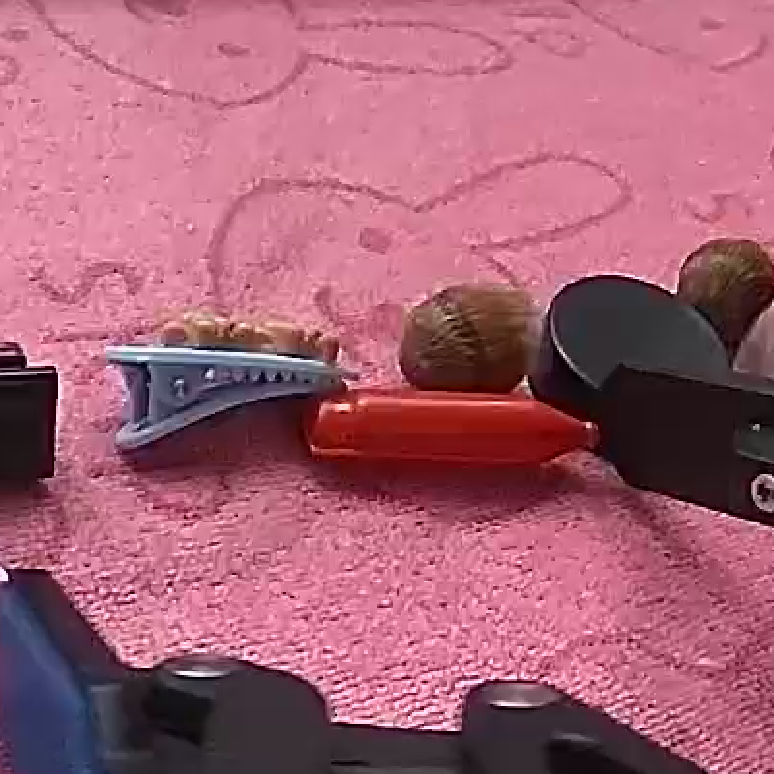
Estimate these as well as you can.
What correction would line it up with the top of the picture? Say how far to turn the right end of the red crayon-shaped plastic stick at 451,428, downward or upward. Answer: turn it 3° upward
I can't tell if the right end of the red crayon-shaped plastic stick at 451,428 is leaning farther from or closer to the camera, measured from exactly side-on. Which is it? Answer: farther from the camera
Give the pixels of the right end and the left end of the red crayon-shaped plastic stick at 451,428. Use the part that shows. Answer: 595,435 and 307,421
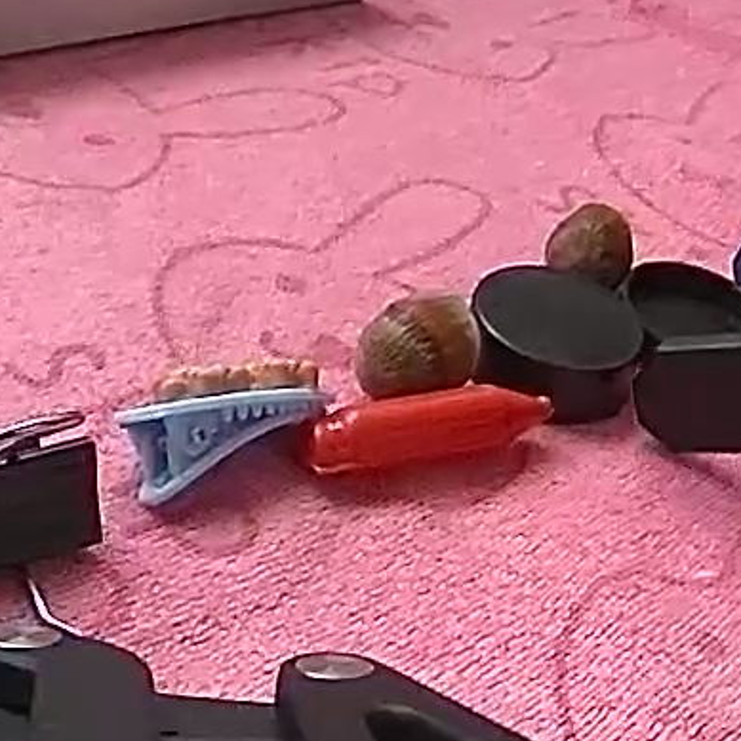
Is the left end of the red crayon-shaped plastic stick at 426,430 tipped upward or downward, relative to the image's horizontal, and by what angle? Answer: 9° downward
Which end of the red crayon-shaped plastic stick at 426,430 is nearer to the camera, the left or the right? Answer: the left end
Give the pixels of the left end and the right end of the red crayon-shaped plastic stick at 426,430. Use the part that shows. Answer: 301,450 and 549,409
